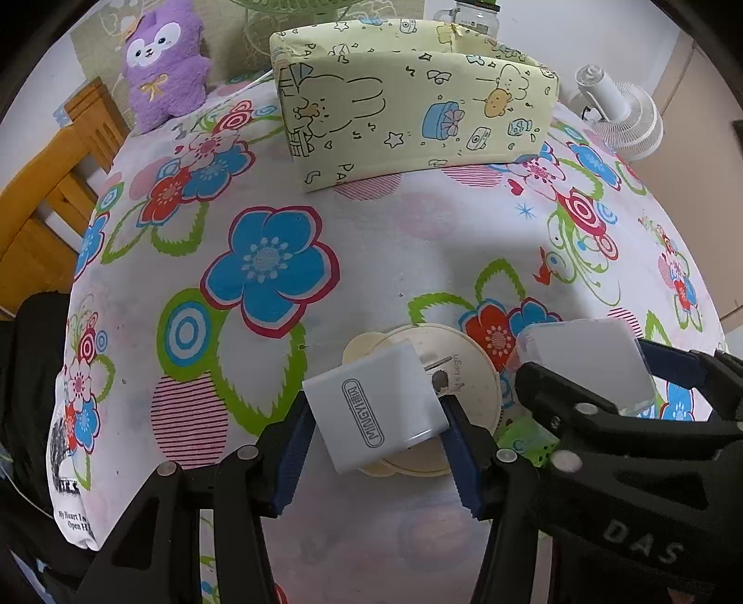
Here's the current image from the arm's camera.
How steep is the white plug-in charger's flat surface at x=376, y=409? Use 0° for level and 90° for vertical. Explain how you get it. Normal (right, down, forward): (0.00, -0.42, -0.91)
Up: (0.01, -0.42, -0.91)
Result: 1 deg
